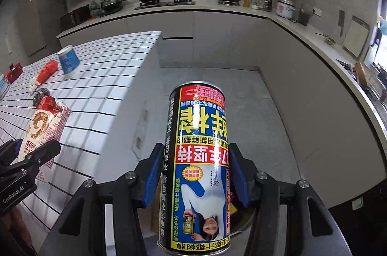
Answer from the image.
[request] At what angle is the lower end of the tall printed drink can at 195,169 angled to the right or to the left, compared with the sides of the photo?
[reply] 0 degrees
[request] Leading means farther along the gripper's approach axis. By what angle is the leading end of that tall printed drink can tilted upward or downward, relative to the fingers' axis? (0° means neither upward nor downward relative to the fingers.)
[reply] 43 degrees up
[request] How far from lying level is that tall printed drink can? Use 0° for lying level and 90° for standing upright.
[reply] 12 degrees
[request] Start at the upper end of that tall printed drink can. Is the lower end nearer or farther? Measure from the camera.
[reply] nearer
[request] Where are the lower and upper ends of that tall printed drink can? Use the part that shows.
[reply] 195,255 and 195,81
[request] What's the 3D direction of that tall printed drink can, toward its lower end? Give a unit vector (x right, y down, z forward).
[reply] (-0.01, 0.91, -0.41)
